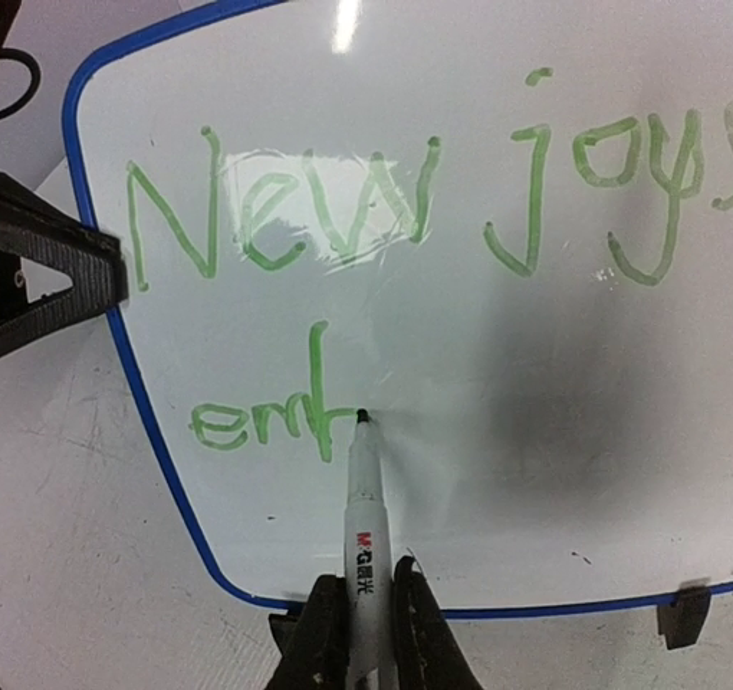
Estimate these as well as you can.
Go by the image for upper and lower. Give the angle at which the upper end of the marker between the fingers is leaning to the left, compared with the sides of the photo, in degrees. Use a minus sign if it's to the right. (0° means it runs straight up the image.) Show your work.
Ends: upper (363, 410); lower (373, 689)
Result: 2
